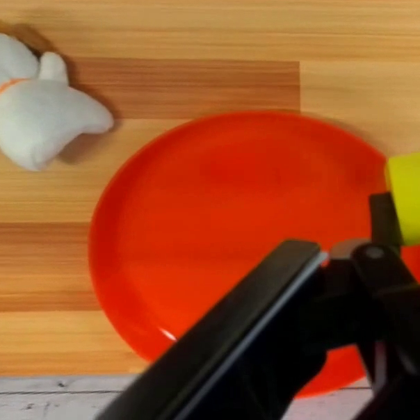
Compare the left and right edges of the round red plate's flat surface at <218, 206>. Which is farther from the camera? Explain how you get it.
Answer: Normal (right, down, forward): (-0.24, 0.45, -0.86)
Result: The left edge
